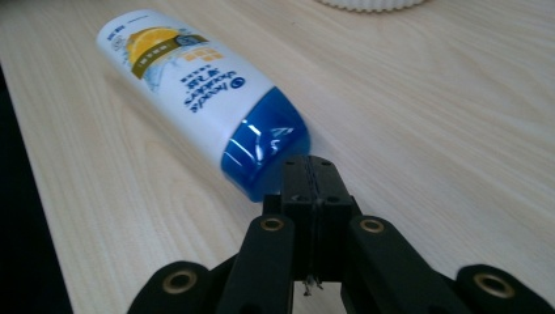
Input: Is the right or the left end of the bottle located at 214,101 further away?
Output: Left.
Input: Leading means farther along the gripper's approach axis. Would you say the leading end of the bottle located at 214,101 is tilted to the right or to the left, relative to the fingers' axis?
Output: Left.
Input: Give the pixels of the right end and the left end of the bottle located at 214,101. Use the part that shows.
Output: 292,172 and 116,12
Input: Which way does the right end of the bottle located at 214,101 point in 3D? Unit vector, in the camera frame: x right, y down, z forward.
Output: [0.67, 0.61, -0.42]
